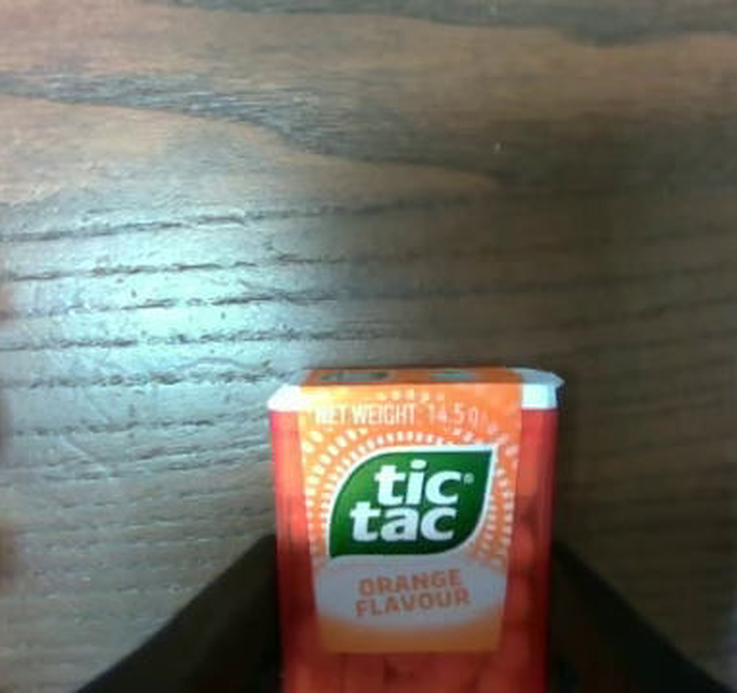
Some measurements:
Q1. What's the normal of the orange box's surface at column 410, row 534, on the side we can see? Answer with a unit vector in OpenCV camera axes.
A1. x=-0.03, y=0.08, z=-1.00

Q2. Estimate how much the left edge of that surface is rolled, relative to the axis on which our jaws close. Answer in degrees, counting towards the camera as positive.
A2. 5

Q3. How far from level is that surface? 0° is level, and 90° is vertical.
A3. 2°

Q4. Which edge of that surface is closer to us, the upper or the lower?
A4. the upper edge

